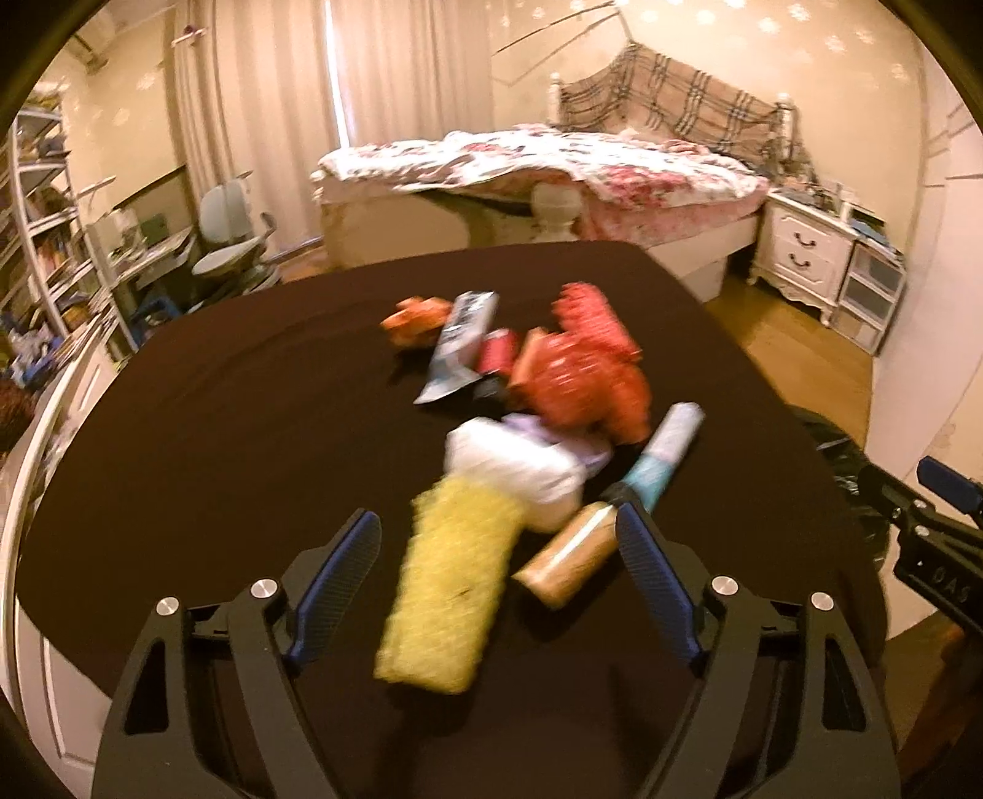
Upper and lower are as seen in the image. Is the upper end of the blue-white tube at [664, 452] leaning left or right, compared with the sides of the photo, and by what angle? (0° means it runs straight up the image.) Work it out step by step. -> Ends: upper [693, 401]; lower [634, 502]
Result: 30 degrees right
